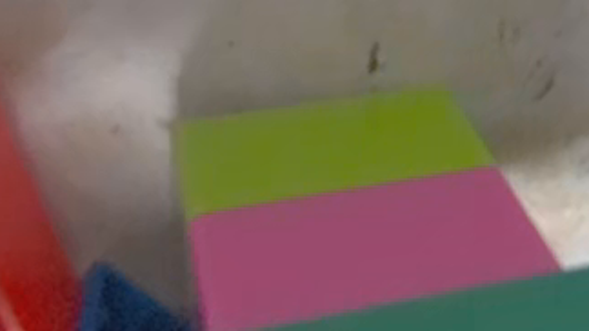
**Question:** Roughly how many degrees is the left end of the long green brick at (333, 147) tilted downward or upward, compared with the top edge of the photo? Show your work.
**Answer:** Ends: left (176, 172); right (485, 123)
Result: down by 9°

